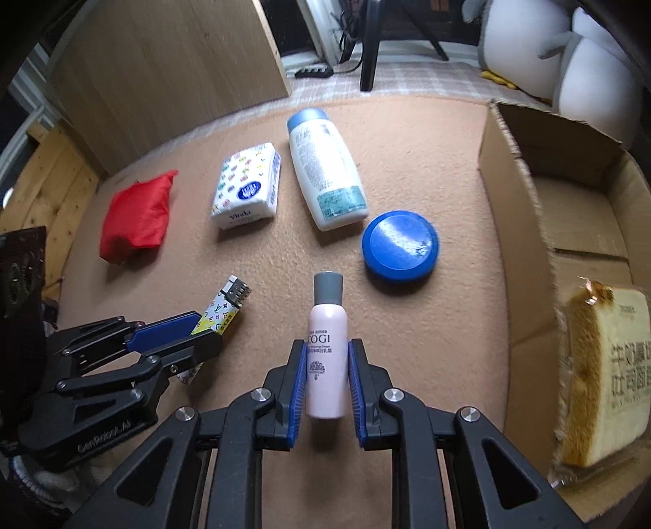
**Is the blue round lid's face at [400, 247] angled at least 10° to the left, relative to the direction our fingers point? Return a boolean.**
true

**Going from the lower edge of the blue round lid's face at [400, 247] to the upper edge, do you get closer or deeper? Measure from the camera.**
deeper

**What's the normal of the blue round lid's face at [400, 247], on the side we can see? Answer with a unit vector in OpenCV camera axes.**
(-0.27, -0.38, -0.89)

